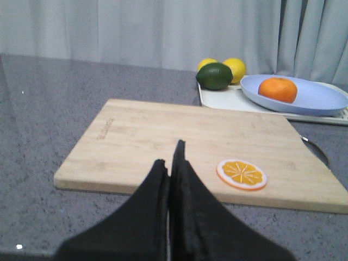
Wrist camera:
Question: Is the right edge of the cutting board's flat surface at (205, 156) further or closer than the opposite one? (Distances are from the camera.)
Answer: Further.

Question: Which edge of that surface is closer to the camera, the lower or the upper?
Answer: The lower edge.

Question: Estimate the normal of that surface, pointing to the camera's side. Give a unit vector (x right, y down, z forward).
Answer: (0.09, -0.88, -0.46)

